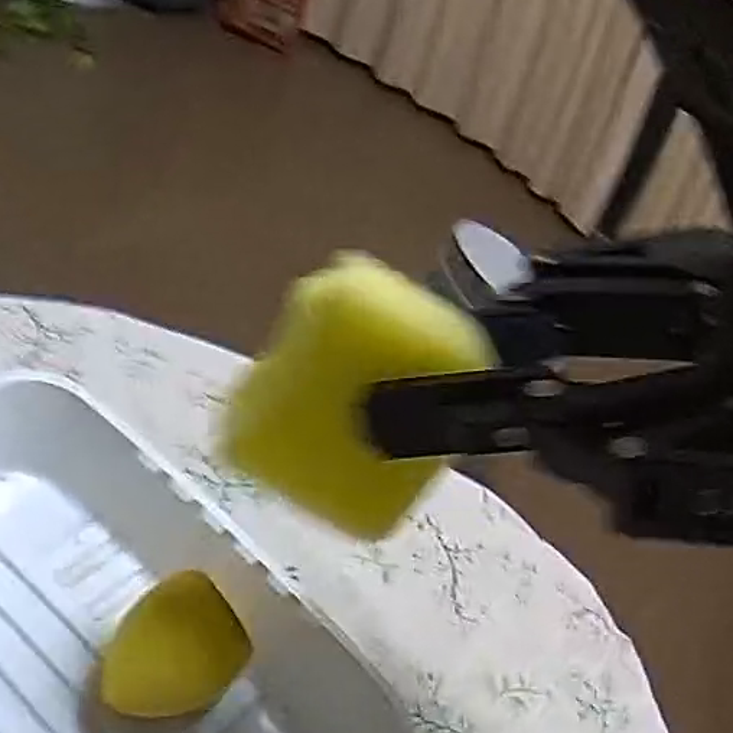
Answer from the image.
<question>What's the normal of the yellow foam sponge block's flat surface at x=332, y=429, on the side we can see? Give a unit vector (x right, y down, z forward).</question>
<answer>x=0.17, y=0.47, z=-0.86</answer>
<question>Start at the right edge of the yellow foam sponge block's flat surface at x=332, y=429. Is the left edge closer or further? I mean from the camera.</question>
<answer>Closer</answer>
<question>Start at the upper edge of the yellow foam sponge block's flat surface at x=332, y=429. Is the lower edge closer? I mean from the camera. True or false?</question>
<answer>False</answer>
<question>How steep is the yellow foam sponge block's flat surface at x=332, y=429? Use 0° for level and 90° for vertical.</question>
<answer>82°</answer>
